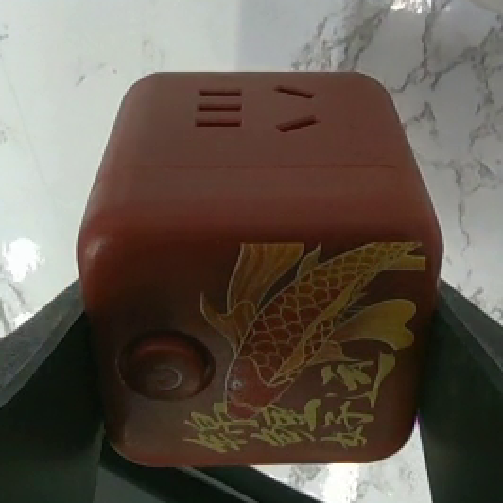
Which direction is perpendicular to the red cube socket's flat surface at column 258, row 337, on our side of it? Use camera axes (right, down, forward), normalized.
(-0.01, 0.53, -0.85)
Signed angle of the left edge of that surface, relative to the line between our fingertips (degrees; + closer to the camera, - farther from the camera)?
0
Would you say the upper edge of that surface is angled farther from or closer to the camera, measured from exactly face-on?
closer to the camera
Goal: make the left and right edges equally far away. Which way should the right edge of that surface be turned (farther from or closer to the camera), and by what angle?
0°
